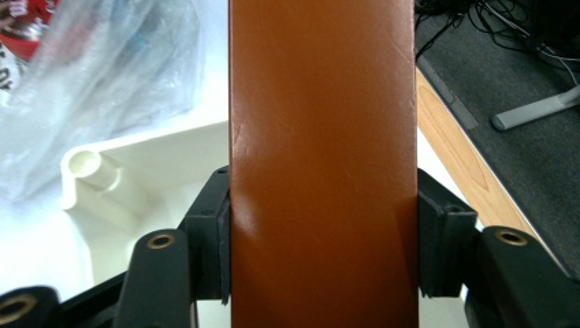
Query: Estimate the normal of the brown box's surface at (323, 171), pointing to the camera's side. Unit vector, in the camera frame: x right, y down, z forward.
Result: x=0.01, y=0.00, z=-1.00
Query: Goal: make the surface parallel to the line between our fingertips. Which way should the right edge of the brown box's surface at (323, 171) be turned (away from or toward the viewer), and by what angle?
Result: 0 degrees
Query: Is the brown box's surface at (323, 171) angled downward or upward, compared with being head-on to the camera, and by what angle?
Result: 1 degree downward
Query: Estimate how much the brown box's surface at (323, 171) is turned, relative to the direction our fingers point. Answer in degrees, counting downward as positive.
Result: -18
